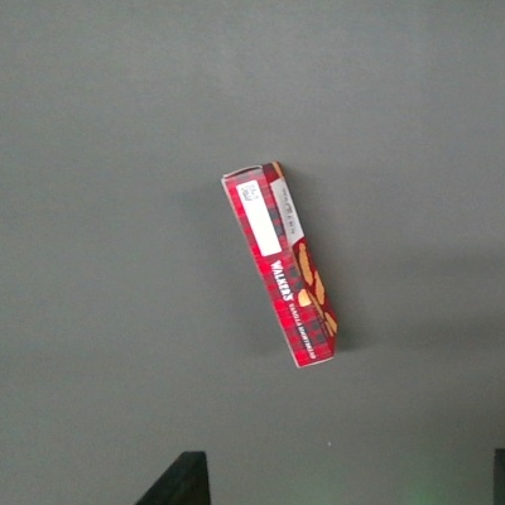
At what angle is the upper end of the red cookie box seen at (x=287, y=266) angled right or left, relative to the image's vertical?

Left by 20 degrees

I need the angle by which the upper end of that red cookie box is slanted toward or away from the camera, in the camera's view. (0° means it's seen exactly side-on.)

Toward by 3 degrees

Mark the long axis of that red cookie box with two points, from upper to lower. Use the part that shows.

(x=251, y=166) and (x=322, y=362)

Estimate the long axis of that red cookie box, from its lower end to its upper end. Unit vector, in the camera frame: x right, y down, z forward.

[-0.34, -0.94, 0.00]

